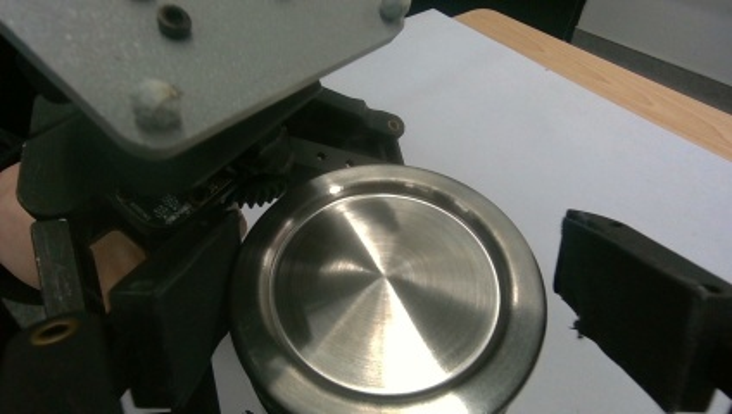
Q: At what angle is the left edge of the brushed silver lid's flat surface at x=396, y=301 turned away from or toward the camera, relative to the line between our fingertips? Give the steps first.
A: Normal (right, down, forward): x=0.05, y=-0.51, z=-0.86
Line between the fingertips: x=1.00, y=0.01, z=0.01
Result: toward the camera by 2 degrees
